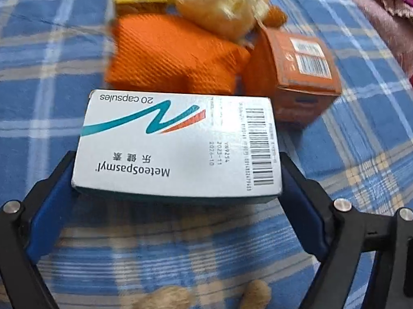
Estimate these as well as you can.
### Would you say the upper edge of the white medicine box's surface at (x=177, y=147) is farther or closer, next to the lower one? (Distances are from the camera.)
farther

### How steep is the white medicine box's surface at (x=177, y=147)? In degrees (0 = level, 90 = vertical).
4 degrees

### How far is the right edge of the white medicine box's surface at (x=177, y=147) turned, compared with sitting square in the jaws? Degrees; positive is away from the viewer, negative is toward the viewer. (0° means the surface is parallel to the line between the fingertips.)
1

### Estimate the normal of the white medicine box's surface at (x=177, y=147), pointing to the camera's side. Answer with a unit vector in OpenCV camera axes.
x=0.13, y=-0.36, z=-0.92

